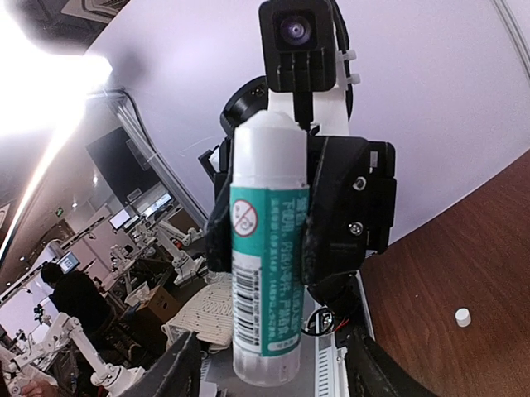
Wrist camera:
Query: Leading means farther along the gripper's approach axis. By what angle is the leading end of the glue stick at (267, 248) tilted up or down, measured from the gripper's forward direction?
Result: Up by 71°.
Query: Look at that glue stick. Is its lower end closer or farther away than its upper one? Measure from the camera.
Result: Farther away.
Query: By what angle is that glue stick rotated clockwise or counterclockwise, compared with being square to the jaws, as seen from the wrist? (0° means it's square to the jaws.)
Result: Clockwise by 1°.
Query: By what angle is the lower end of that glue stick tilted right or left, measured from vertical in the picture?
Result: 0°.
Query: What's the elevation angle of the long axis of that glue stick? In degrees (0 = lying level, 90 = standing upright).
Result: 53°.
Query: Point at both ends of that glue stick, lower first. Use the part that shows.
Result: (267, 385) and (268, 110)
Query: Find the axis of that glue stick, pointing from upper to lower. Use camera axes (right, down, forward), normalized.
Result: [0.00, 1.00, 0.08]
